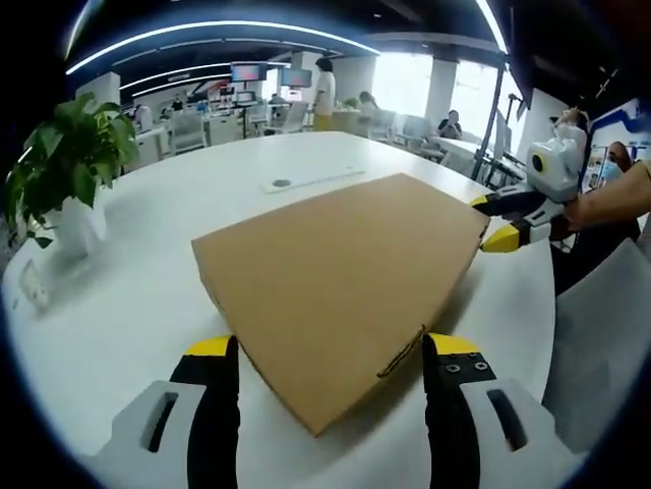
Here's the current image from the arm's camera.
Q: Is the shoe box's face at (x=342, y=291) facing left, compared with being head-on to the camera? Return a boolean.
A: false
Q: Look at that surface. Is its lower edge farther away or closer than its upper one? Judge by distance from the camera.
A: closer
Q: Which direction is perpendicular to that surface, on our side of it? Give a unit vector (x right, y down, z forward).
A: (0.09, -0.77, -0.63)
